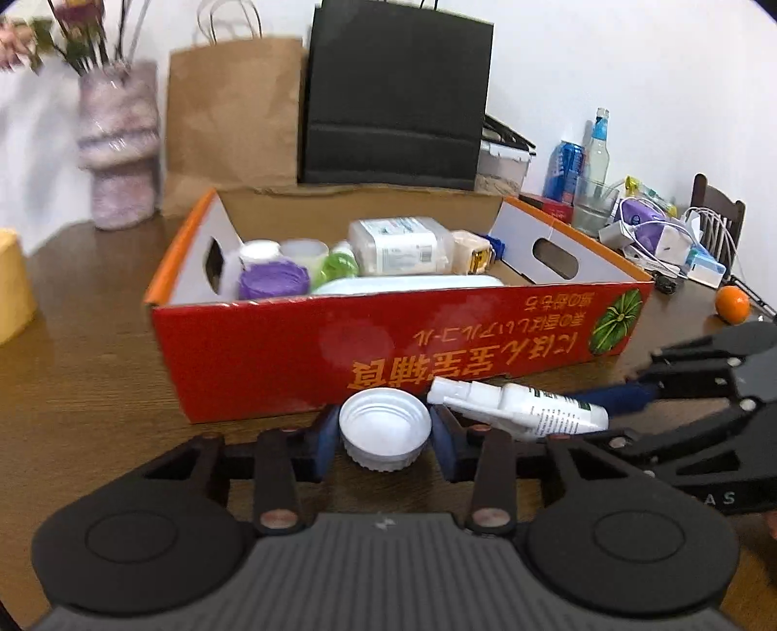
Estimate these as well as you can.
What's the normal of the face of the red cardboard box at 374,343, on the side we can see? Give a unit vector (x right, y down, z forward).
(0.31, 0.56, -0.77)
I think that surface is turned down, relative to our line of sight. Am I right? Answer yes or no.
yes
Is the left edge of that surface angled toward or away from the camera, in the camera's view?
toward the camera
